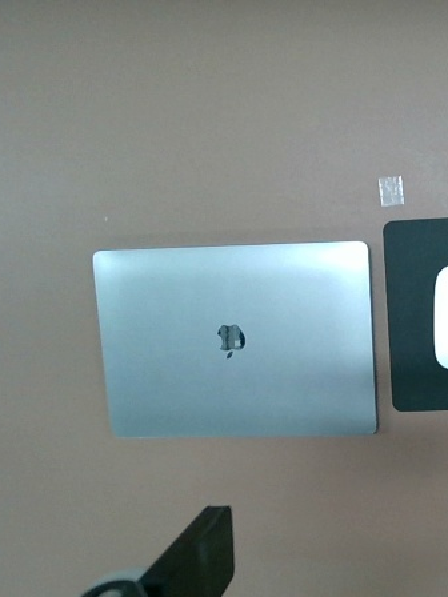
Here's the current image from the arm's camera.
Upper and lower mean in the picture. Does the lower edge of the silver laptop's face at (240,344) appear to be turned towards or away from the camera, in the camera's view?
Away
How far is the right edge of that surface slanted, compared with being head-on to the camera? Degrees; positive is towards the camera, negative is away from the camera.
23
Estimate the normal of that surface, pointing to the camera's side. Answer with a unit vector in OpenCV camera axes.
x=-0.41, y=0.09, z=-0.91
